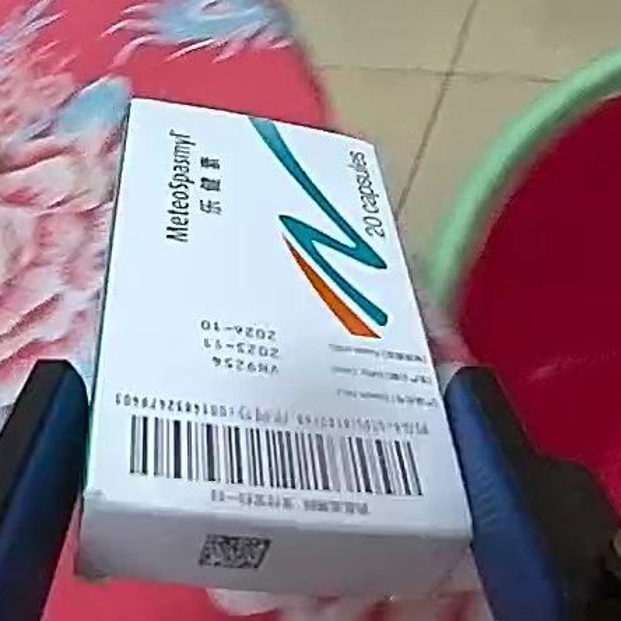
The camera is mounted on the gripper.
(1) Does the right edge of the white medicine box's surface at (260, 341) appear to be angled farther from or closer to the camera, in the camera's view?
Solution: Farther
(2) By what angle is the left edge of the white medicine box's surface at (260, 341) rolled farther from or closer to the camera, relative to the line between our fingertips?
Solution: Closer by 16°
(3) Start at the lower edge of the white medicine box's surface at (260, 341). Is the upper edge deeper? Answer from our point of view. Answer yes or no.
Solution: Yes
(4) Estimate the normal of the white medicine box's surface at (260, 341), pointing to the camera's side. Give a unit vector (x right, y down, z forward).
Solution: x=0.31, y=-0.62, z=-0.72
